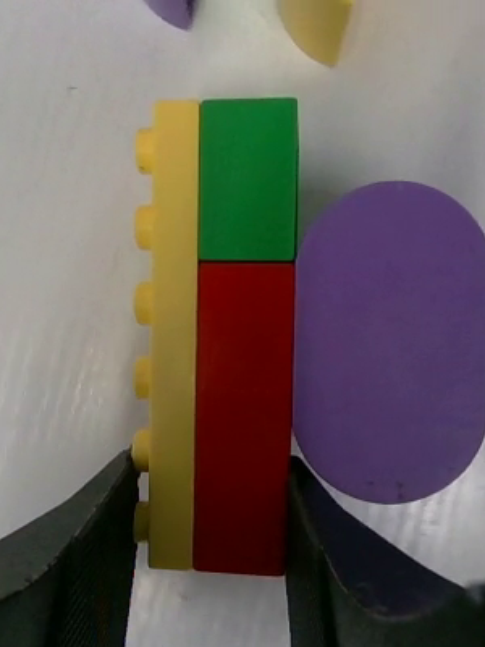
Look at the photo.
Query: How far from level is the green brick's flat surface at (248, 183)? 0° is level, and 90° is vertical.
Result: 5°
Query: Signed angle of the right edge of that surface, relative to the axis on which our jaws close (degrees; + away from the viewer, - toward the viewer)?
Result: -5
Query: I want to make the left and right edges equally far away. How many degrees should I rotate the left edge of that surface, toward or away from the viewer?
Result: turn it toward the viewer by 5°
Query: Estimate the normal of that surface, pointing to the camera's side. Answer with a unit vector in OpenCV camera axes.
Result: x=-0.09, y=-0.05, z=-1.00
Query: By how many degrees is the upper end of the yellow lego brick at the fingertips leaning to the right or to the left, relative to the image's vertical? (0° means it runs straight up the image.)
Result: right by 2°
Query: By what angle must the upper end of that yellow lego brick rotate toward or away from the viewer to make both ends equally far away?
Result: 0°
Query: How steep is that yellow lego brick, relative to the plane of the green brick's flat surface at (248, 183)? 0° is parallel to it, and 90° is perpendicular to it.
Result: 0°
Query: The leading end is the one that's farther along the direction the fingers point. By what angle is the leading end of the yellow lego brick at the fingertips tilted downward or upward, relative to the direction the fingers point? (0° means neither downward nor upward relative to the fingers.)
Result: up by 44°
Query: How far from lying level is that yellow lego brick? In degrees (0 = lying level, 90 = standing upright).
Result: 1°
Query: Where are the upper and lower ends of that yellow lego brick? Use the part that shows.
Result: (176, 100) and (164, 568)
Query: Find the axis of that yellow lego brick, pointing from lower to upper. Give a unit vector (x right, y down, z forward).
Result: x=0.03, y=-1.00, z=0.04
